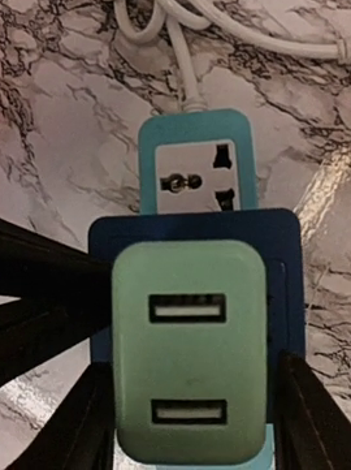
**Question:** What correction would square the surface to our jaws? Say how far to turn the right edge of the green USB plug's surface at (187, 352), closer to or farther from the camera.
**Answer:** Turn it farther from the camera by 4 degrees

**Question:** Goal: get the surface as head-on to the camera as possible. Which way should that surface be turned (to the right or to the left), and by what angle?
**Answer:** Turn it to the right by 4 degrees

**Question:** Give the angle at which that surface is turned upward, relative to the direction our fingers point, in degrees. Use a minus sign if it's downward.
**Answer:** 41

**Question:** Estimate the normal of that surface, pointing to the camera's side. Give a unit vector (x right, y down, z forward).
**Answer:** [-0.09, -0.08, -0.99]

